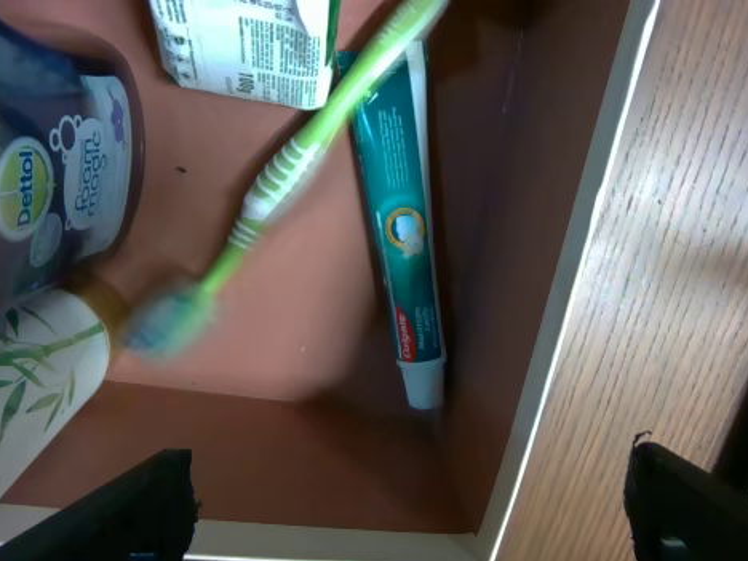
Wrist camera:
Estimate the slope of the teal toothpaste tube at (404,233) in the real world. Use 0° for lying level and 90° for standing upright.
7°

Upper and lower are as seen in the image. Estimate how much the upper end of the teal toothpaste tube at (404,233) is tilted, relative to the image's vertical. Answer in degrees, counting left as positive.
7

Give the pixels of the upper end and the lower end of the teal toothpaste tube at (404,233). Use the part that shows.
(382,46) and (426,409)

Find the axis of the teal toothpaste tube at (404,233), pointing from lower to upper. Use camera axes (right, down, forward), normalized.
[-0.13, -0.98, -0.15]

